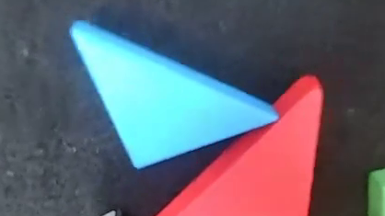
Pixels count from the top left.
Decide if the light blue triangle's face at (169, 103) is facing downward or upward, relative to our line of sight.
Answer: Downward
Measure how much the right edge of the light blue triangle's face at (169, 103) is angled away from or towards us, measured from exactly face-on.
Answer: Away from us by 2°
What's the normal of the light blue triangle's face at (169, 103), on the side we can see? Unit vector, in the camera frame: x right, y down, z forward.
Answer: (0.08, 0.41, -0.91)
